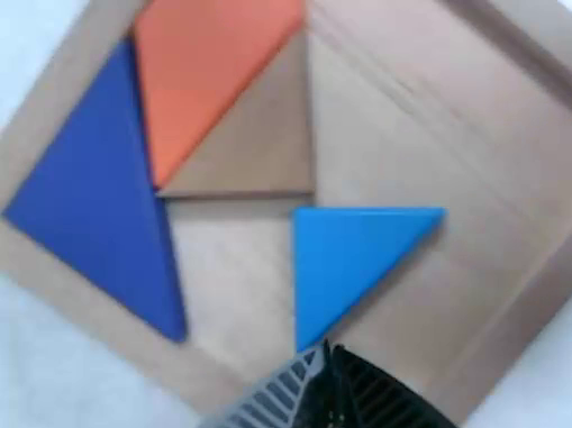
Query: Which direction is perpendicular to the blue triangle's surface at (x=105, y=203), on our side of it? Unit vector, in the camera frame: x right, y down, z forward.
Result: [-0.21, 0.04, -0.98]
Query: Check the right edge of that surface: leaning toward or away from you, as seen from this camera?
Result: toward me
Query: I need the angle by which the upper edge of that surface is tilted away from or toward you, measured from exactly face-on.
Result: toward me by 2°
